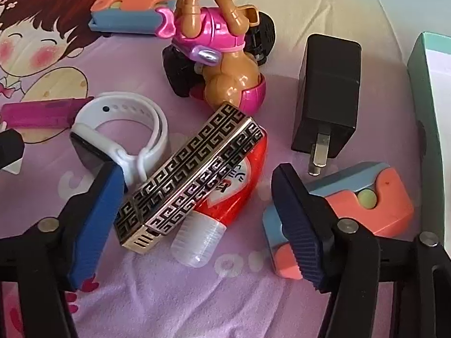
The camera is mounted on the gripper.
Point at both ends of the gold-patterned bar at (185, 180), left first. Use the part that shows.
(118, 241) and (250, 116)

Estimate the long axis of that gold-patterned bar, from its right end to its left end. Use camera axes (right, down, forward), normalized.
(-0.71, 0.71, 0.00)

